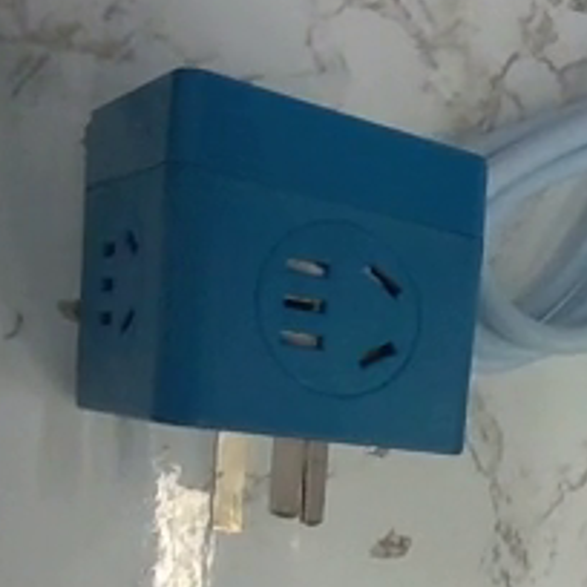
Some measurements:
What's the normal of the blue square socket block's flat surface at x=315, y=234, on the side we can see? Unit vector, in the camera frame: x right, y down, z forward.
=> (0.38, -0.06, -0.92)
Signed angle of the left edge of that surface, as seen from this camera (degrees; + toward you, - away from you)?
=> 23
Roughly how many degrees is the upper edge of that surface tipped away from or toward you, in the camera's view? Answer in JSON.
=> {"direction": "away", "degrees": 6}
